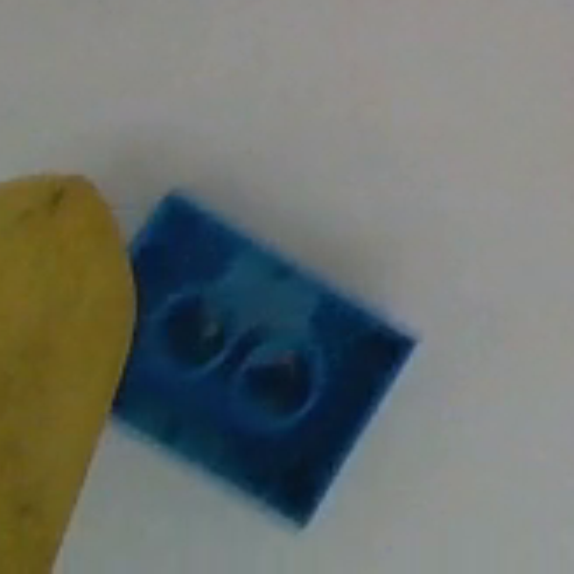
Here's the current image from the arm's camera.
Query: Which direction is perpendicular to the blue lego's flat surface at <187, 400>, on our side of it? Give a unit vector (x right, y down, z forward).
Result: (0.09, 0.04, -1.00)
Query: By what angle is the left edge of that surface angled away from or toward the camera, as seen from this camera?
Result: Toward by 2°.
